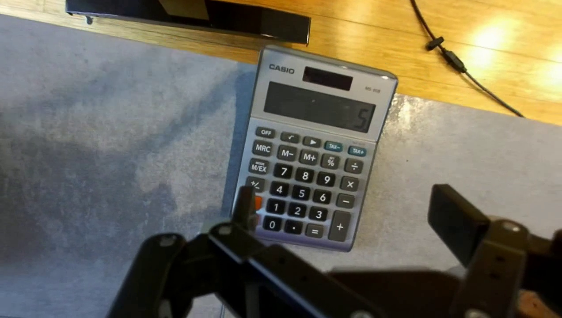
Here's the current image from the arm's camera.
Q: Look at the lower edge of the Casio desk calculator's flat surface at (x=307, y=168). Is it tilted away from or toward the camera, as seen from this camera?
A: away
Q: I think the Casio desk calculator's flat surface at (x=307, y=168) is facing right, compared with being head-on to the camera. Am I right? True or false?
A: true
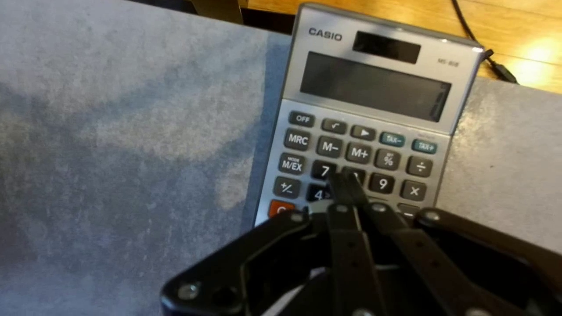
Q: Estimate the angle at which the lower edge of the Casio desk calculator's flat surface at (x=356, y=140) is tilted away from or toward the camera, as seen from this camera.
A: 0°
